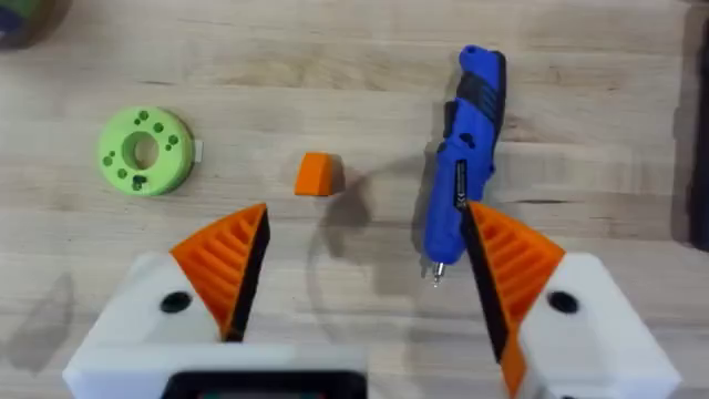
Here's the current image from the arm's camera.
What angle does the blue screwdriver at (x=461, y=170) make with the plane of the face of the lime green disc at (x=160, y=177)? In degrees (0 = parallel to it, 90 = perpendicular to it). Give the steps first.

Ends: upper (x=494, y=48); lower (x=430, y=283)
Axis, lower to upper (right, down, forward): [0.27, -0.96, 0.03]
Other normal: [-0.06, -0.01, -1.00]
Result: 2°

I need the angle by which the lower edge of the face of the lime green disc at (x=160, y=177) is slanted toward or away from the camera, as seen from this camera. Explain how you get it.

Normal (right, down, forward): [-0.06, -0.01, -1.00]
Result: toward by 4°

